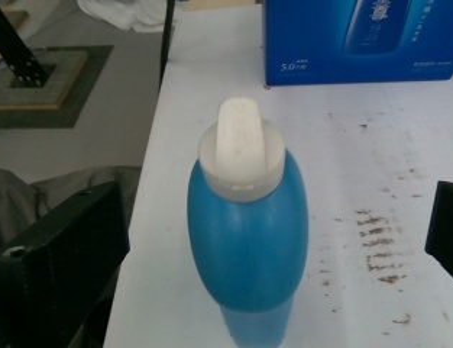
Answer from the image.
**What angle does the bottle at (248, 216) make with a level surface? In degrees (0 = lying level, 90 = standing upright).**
52 degrees

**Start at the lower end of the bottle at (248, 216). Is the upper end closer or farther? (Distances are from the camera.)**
Closer

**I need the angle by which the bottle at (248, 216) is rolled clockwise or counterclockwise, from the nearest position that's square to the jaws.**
3 degrees CCW

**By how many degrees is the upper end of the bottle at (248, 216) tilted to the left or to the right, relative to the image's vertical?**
2 degrees left

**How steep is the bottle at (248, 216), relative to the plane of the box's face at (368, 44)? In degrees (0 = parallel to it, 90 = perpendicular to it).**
38 degrees

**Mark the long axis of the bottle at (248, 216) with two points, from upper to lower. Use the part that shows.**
(243, 97) and (254, 347)

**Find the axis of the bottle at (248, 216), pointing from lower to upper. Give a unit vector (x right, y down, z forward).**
x=-0.06, y=-0.96, z=-0.27

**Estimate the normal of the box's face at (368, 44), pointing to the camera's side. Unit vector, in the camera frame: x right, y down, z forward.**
x=-0.04, y=0.81, z=-0.58

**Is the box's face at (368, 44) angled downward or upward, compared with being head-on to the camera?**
Down

